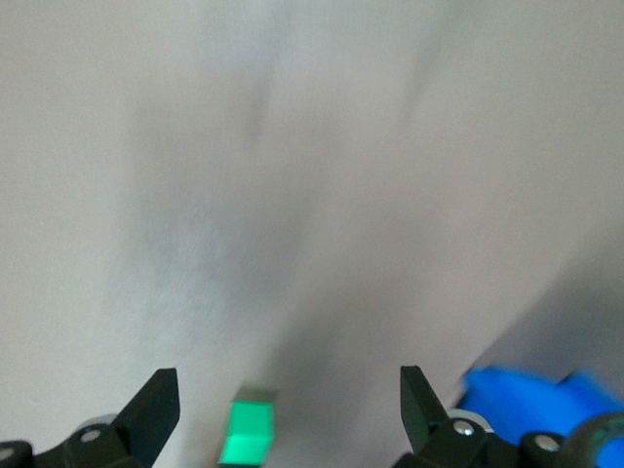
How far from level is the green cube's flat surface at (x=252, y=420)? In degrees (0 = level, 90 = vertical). 89 degrees
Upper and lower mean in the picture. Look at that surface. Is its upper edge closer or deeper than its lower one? deeper
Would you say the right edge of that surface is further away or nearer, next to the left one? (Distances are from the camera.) further away
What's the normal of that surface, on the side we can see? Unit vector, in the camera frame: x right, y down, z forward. x=0.25, y=-0.88, z=-0.40
